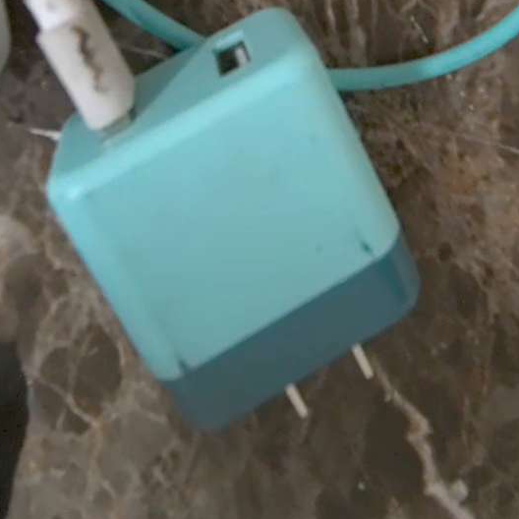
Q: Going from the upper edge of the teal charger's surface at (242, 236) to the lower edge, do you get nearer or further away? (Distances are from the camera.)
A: further away
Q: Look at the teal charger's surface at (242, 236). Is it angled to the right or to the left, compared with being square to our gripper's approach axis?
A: to the right
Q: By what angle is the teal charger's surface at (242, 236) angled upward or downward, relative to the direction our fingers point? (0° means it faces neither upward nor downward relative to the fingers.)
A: 15 deg upward
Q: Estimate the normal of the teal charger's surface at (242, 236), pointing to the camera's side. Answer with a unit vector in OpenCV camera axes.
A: (0.15, 0.53, -0.84)
